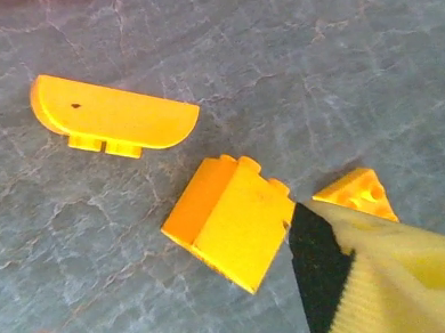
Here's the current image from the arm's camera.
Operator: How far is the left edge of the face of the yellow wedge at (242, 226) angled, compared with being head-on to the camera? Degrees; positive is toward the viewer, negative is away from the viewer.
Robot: 31
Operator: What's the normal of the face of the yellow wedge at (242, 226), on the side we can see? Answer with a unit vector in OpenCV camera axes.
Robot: (0.48, 0.05, -0.88)
